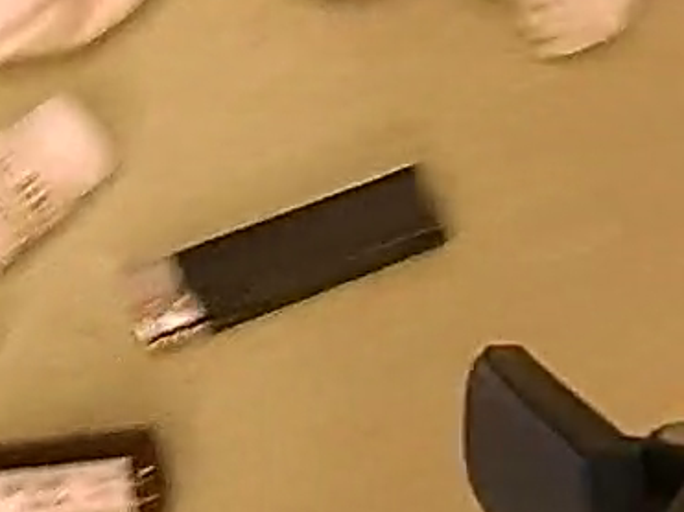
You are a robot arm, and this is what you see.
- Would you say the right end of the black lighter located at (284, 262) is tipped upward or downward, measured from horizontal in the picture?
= upward
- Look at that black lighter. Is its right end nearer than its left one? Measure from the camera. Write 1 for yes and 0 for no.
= 0
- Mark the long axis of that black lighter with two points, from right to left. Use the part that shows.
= (437, 200) and (130, 323)
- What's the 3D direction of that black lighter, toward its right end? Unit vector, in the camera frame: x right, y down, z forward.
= (0.91, -0.37, 0.18)
